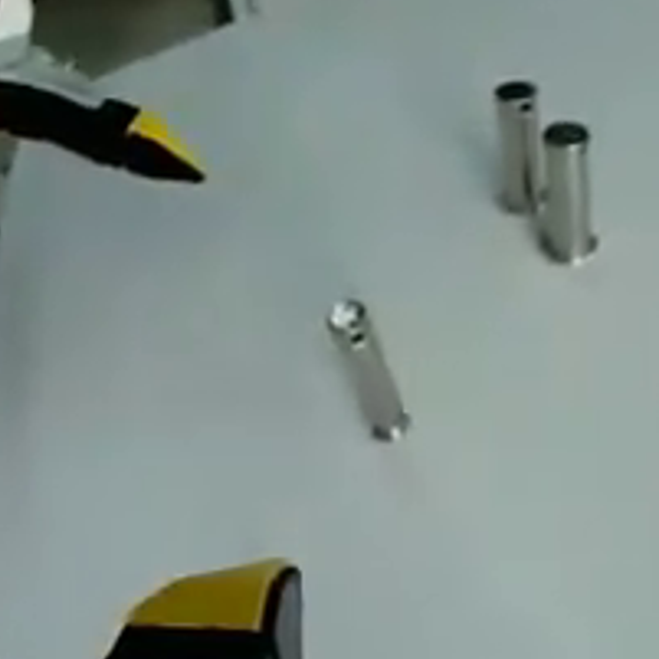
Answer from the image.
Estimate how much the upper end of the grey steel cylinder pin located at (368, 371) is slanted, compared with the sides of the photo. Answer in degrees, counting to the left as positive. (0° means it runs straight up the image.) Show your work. Ends: upper (342, 301); lower (396, 440)
Result: 21
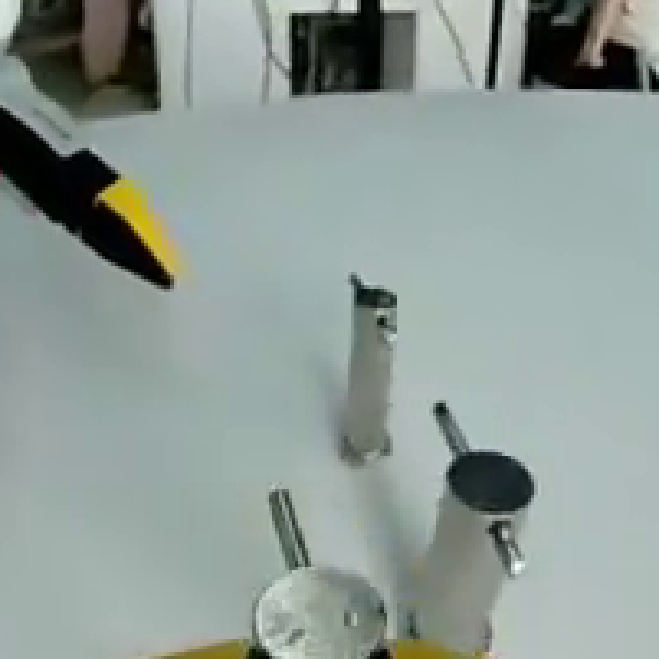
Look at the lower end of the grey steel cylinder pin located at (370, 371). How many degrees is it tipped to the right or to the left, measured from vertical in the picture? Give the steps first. Ends: lower (362, 463); upper (376, 278)
Result: To the left by 4°
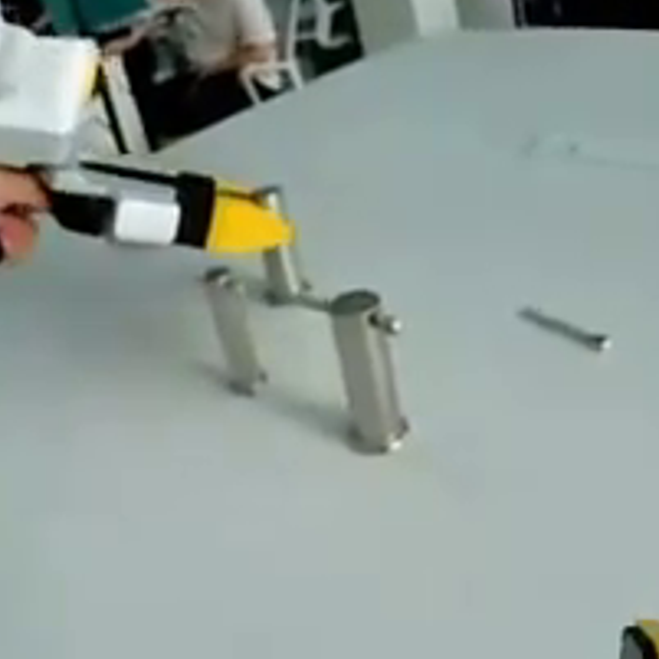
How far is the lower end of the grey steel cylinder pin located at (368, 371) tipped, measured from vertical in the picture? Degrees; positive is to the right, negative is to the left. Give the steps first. Ends: lower (379, 452); upper (356, 291)
Result: 8
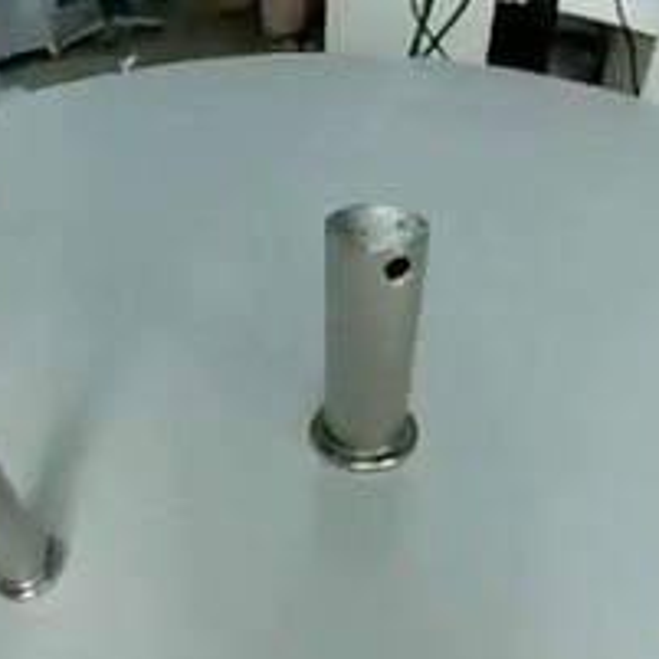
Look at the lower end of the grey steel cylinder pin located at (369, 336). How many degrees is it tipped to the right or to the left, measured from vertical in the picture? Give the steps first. Ends: lower (364, 471); upper (374, 205)
Result: To the left by 2°
